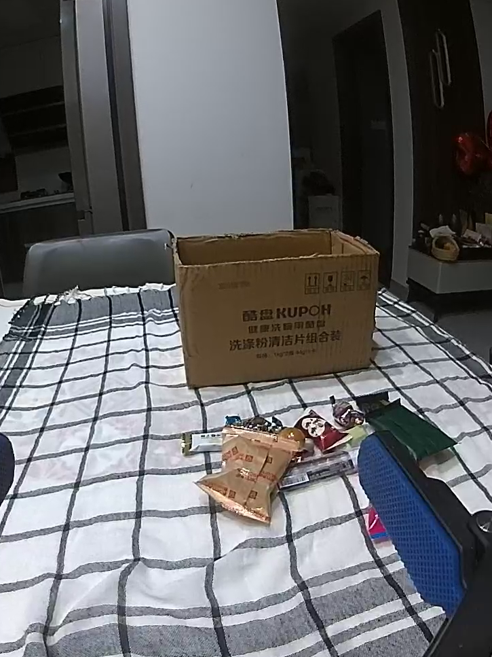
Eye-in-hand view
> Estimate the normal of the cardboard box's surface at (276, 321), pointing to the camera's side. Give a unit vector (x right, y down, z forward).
(0.17, 0.43, -0.89)
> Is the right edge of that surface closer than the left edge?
No.
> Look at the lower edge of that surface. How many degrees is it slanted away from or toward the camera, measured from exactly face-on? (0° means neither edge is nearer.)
25 degrees away from the camera.
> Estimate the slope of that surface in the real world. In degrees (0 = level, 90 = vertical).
88 degrees.
